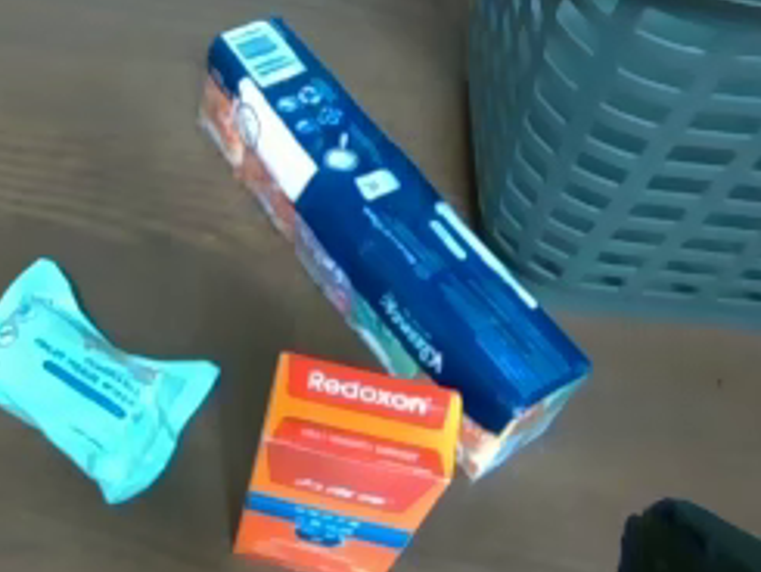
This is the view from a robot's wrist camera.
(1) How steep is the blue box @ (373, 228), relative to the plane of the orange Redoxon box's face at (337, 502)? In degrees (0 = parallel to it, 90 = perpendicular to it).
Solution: 44°
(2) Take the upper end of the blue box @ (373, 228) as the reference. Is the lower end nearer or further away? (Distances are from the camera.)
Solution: nearer
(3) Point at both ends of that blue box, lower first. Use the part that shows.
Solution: (548, 428) and (211, 44)
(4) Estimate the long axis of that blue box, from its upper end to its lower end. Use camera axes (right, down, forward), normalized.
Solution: (0.59, 0.72, -0.36)
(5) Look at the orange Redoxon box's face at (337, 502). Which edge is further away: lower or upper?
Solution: lower
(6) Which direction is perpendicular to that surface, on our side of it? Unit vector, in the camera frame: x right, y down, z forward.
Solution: (-0.16, 0.82, -0.55)
